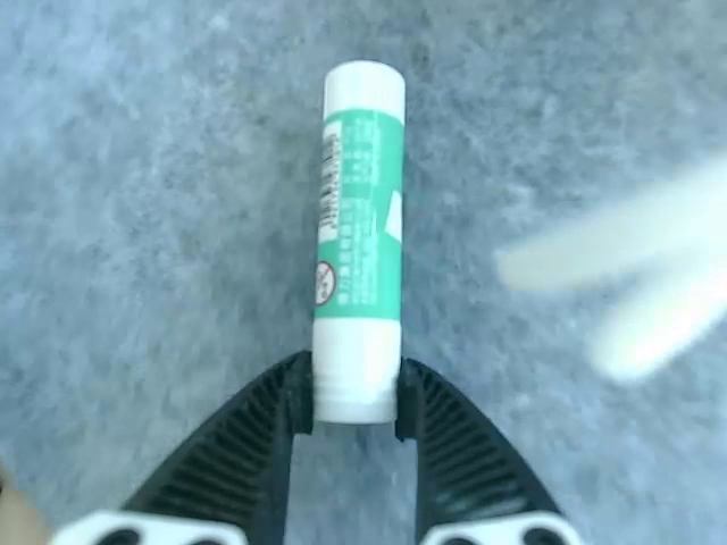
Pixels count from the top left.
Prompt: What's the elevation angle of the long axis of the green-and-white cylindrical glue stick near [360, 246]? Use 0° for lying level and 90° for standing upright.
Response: 3°.

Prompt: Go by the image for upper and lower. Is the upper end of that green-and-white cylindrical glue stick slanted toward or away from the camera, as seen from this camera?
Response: Away from the camera.

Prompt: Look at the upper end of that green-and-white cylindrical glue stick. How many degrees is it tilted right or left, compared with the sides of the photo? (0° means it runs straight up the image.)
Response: Right by 3°.

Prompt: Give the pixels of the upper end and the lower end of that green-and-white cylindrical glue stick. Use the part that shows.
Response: [368, 61] and [351, 423]

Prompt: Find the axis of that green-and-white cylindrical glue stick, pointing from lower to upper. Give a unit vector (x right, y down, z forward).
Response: x=0.05, y=-1.00, z=0.08

